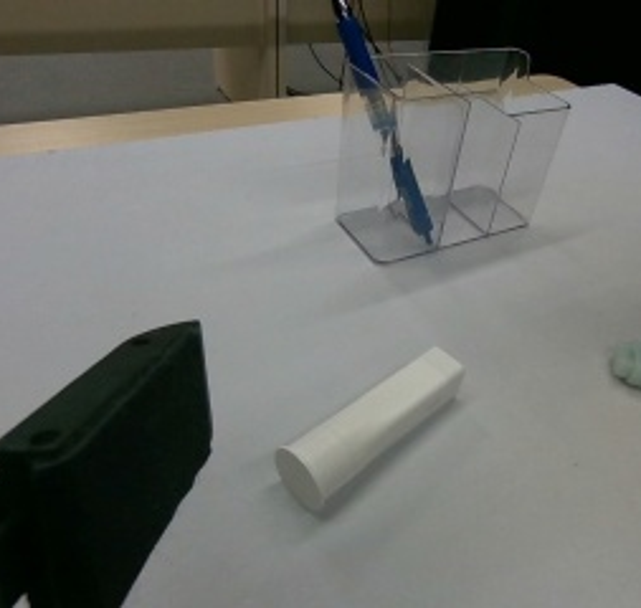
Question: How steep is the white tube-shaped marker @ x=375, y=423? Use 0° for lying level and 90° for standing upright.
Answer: 2 deg.

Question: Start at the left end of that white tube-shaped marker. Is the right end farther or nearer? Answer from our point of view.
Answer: Farther.

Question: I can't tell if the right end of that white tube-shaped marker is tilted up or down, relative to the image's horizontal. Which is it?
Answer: Up.

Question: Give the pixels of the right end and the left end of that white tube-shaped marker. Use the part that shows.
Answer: x=457, y=359 and x=288, y=490

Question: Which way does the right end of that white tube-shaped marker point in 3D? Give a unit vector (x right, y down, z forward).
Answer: [0.74, -0.39, 0.55]

